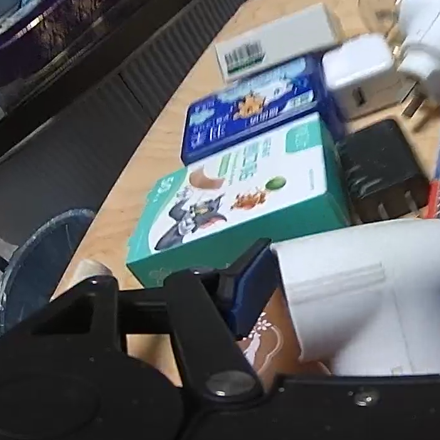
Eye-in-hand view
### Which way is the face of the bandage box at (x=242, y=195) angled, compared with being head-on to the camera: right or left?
Left

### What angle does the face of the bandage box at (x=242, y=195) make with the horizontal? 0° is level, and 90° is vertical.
10 degrees

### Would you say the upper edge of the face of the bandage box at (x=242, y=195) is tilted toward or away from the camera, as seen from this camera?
Away

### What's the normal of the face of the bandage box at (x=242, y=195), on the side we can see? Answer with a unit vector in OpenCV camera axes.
[-0.49, -0.70, -0.51]

